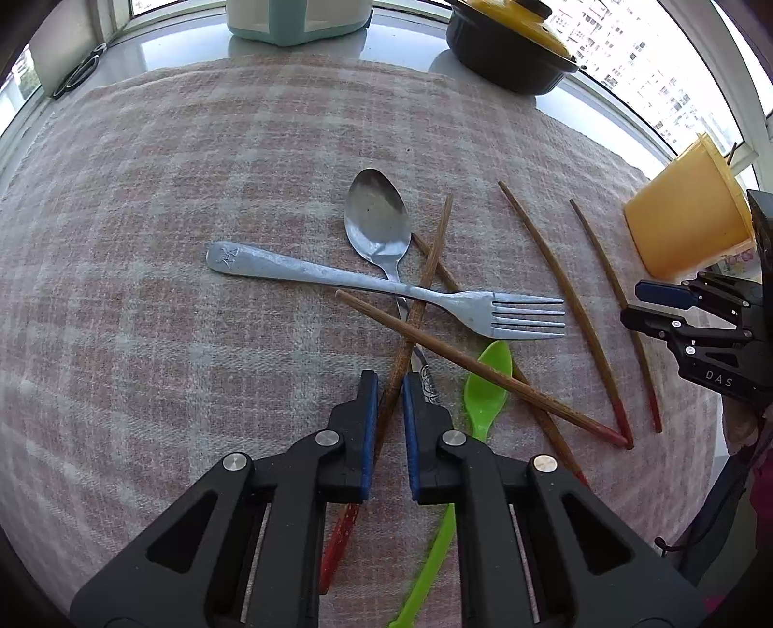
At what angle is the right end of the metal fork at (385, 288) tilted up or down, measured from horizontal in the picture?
Down by 13 deg
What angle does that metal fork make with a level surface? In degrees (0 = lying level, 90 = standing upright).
5 deg
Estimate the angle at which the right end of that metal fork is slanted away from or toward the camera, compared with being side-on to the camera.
Away from the camera by 5 deg
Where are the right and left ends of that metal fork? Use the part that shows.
(563, 330) and (207, 251)
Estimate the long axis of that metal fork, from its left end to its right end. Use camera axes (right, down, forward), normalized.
[0.97, 0.21, 0.08]
